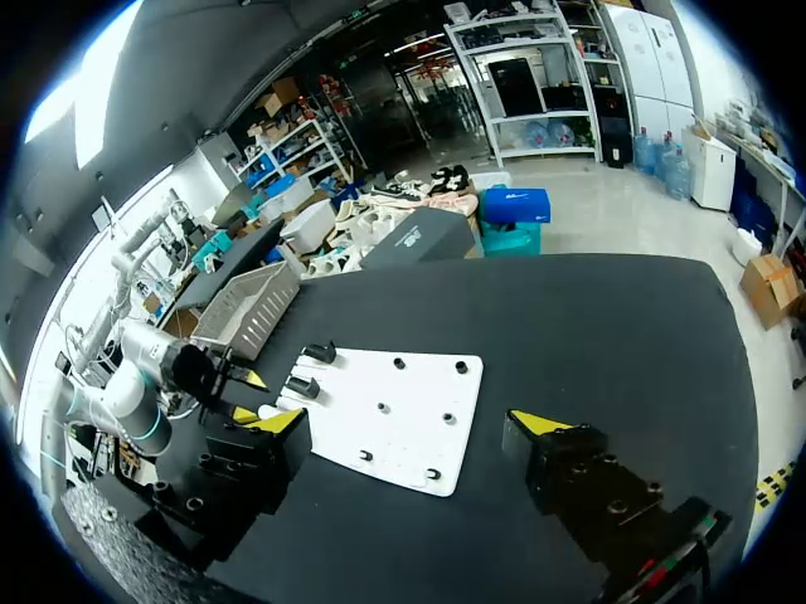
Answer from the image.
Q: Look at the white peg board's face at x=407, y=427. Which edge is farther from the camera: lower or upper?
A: upper
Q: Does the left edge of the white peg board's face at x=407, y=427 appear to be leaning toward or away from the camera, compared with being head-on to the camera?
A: away
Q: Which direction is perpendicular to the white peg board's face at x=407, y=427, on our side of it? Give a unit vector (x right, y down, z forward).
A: [-0.40, -0.66, -0.64]
